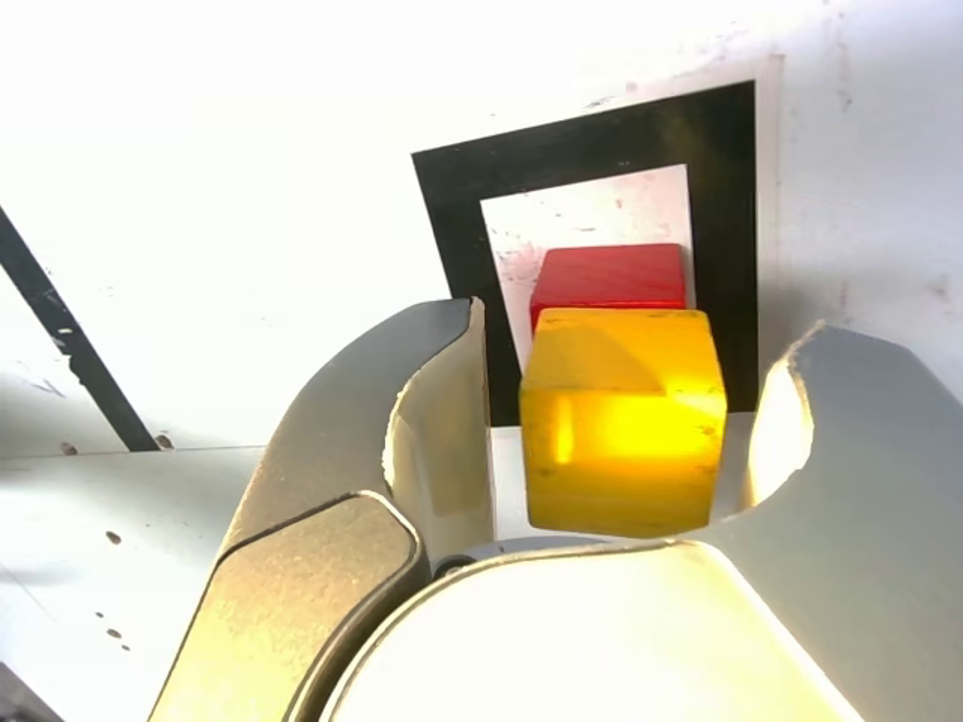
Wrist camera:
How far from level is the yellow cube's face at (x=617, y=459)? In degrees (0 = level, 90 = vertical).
8 degrees
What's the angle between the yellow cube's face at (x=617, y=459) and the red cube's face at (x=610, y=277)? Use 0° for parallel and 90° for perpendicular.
83 degrees
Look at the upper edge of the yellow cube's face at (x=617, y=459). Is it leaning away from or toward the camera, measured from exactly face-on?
toward
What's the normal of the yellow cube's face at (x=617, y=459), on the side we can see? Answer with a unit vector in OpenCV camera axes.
[-0.21, 0.40, -0.89]
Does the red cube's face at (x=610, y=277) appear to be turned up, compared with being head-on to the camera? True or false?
true
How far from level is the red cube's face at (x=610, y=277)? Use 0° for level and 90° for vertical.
89 degrees
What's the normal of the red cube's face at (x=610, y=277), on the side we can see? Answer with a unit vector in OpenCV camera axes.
[-0.13, -0.86, -0.49]
